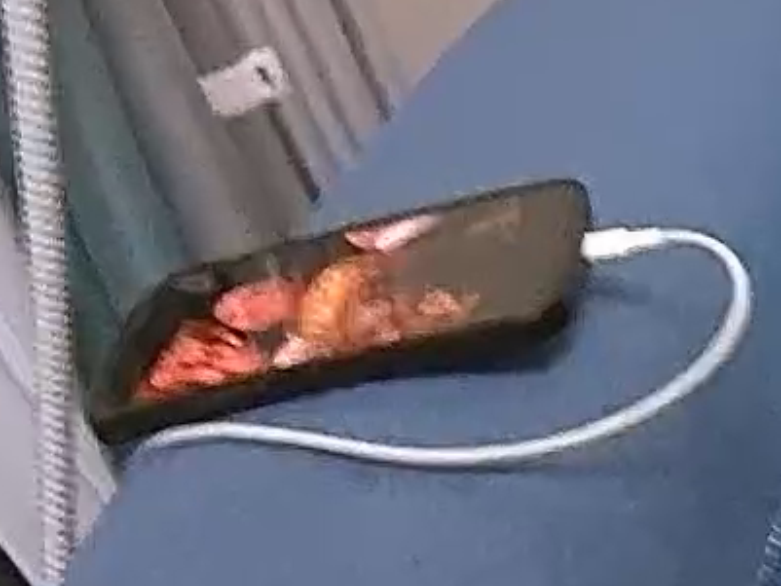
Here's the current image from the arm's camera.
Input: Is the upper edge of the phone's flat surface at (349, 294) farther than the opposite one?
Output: Yes.
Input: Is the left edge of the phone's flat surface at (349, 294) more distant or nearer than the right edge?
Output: More distant.
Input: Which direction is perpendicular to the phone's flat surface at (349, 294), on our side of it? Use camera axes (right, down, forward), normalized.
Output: [-0.34, -0.80, -0.50]
